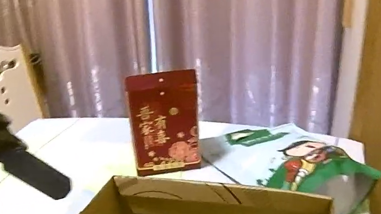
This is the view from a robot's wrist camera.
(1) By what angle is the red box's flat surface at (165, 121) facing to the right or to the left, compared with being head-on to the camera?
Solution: 1 degree to the right
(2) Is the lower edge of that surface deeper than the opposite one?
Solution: yep
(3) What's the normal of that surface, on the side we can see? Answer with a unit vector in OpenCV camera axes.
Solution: [0.07, 0.31, -0.95]
